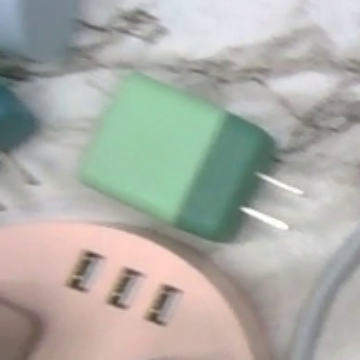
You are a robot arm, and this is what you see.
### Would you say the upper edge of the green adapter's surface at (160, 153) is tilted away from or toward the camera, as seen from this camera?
Away

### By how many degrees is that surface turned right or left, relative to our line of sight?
19 deg left

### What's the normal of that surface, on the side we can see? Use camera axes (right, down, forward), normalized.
(-0.30, -0.14, -0.94)

